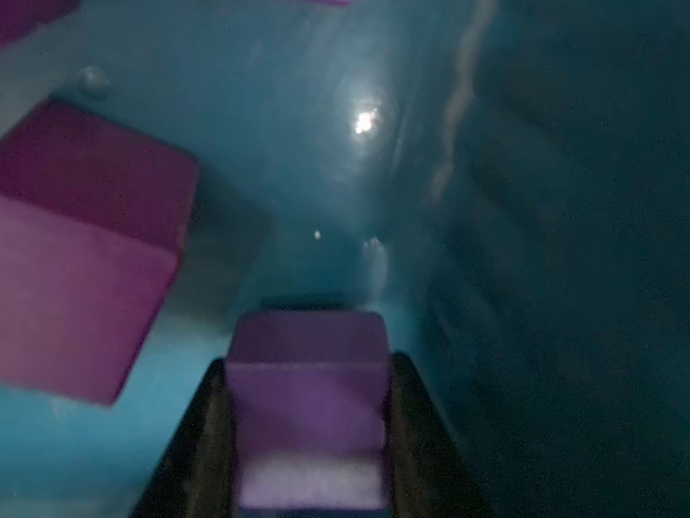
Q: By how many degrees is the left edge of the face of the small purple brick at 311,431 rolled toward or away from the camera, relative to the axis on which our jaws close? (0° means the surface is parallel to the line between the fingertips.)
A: toward by 1 deg
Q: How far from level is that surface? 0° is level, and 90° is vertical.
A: 15 deg
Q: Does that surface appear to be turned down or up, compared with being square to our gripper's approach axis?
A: up
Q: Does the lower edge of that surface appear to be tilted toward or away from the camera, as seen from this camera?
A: away
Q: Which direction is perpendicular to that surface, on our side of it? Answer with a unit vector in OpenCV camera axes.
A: x=0.07, y=0.46, z=-0.89
